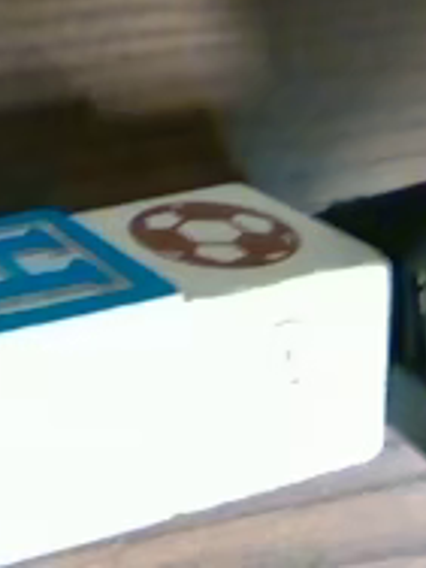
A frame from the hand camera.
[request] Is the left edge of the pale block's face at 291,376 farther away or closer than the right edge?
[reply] closer
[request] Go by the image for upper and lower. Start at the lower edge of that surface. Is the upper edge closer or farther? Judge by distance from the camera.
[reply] closer
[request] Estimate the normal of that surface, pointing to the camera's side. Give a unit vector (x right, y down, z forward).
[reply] x=0.58, y=0.36, z=-0.73
